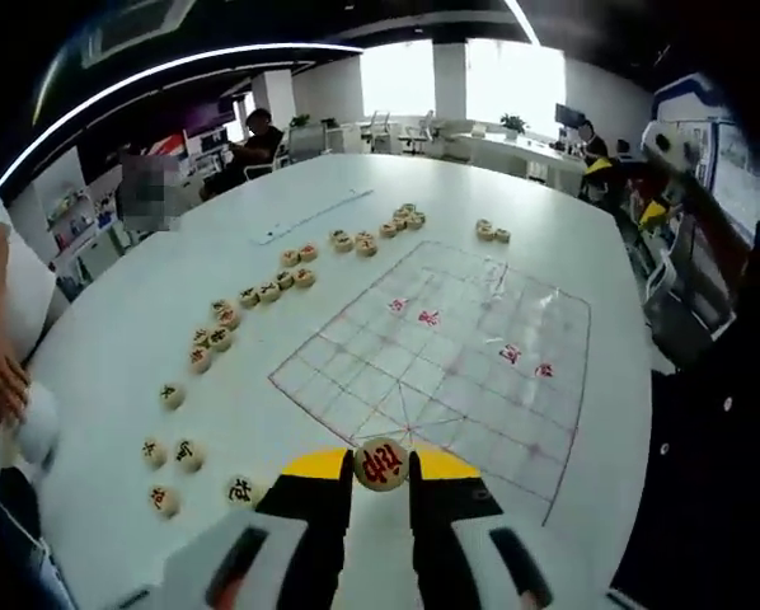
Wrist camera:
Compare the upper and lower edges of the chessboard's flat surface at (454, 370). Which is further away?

upper

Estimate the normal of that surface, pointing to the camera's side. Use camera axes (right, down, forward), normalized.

[-0.05, -0.75, -0.66]

